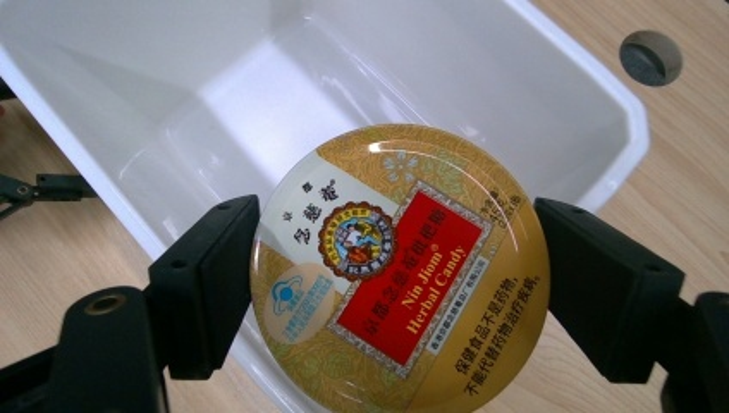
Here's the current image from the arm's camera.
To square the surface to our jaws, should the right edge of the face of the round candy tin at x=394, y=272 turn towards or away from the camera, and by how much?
turn it 1° away from the camera
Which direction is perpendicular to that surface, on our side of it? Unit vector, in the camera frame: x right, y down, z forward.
[-0.02, -0.05, -1.00]
